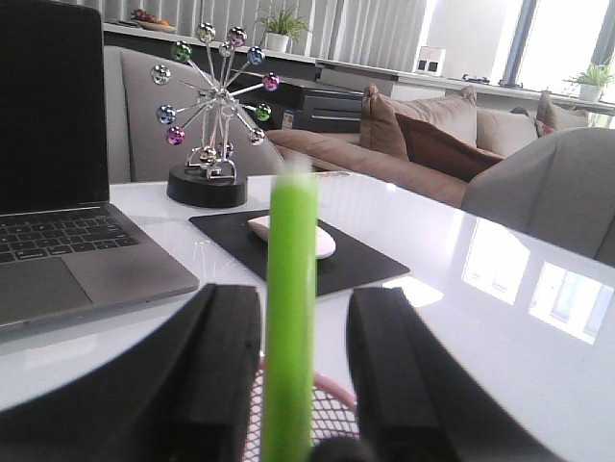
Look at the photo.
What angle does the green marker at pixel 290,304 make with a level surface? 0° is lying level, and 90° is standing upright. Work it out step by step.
Ends: lower 285,461; upper 294,166
Axis, upper to lower (right, down, forward): x=-0.03, y=1.00, z=-0.04
Up: x=0.17, y=-0.92, z=-0.34
Result: 66 deg
